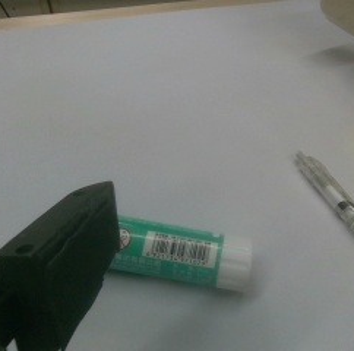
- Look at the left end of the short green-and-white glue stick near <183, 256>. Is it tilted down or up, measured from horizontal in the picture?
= Up
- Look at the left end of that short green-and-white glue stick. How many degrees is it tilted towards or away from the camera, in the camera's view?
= 6 degrees away from the camera
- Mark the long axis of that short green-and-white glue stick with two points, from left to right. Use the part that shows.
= <111, 243> and <252, 267>
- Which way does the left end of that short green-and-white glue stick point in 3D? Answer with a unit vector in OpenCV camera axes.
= [-0.97, -0.16, 0.16]
